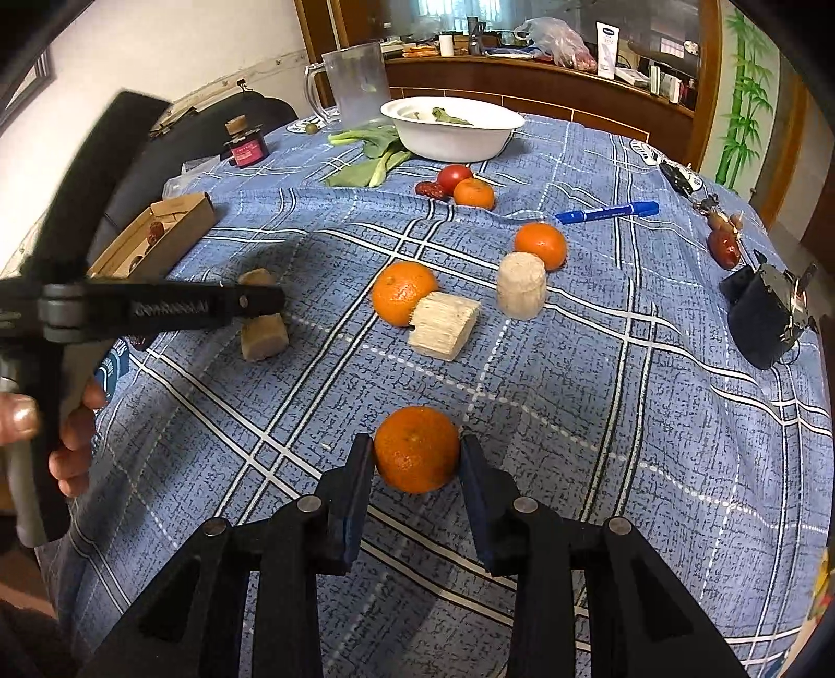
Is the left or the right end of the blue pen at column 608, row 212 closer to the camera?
left
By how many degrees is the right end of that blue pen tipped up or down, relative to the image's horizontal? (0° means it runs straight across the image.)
8 degrees up
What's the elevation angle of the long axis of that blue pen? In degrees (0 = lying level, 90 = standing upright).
1 degree
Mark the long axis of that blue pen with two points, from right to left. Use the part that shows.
column 659, row 207 and column 557, row 220
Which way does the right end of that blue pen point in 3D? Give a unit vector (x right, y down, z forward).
[0.95, -0.31, 0.08]
